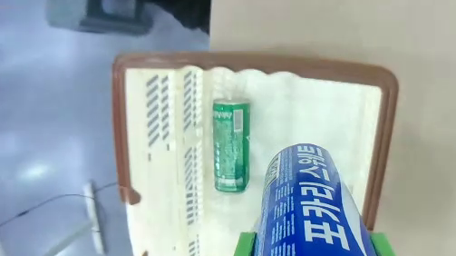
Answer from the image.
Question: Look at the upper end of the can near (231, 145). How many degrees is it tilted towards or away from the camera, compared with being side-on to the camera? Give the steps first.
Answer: Ends: upper (230, 99); lower (231, 192)
Axis, lower to upper (right, down, forward): [-0.01, -0.98, -0.20]
Result: 15 deg towards

